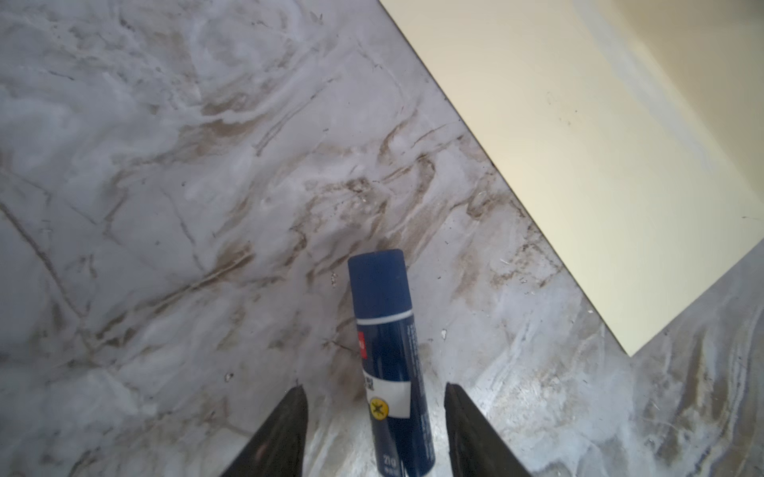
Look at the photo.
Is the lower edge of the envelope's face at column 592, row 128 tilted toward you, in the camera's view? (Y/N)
Y
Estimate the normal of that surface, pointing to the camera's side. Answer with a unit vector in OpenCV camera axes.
[0.07, -0.12, -0.99]
